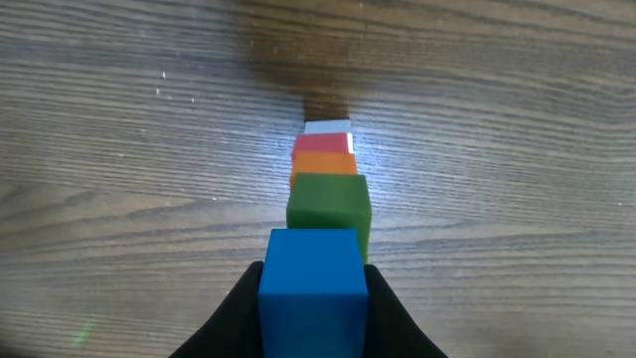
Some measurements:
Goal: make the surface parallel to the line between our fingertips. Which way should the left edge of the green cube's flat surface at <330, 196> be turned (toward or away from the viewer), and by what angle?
Turn it toward the viewer by 3°

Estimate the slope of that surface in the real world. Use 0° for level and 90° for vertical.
73°

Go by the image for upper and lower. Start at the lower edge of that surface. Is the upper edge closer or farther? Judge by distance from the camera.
Farther

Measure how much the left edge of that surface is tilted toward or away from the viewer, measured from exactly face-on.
Away by 1°

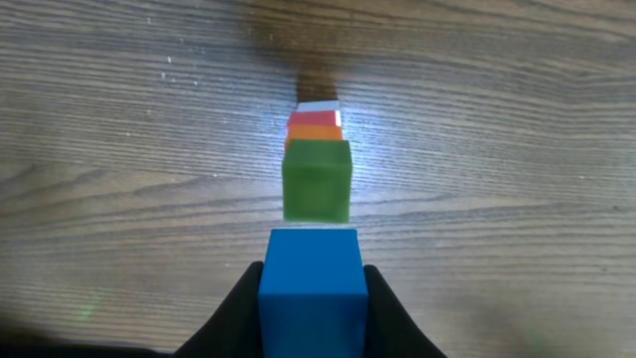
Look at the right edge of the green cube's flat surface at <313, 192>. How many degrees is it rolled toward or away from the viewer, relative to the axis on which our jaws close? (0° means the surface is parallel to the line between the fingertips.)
Toward by 2°

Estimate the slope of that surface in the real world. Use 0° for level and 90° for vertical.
3°

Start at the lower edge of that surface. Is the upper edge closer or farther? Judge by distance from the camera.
Closer

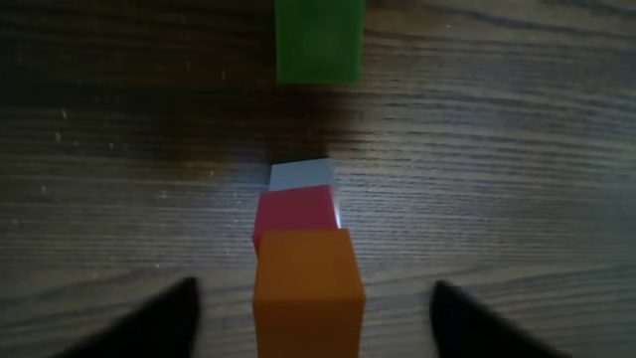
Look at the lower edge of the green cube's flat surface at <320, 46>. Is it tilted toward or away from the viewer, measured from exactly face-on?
Away

